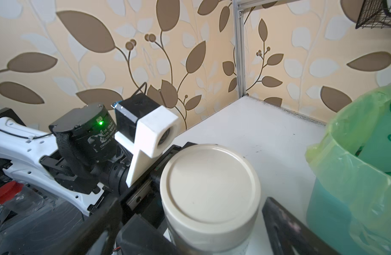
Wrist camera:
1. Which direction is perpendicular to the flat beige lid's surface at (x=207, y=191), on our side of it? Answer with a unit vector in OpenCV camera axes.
[-0.01, -0.77, -0.64]
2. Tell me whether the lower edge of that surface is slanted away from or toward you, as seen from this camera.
Toward me.
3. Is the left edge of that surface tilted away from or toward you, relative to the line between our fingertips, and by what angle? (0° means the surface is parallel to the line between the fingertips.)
2 degrees away from me.
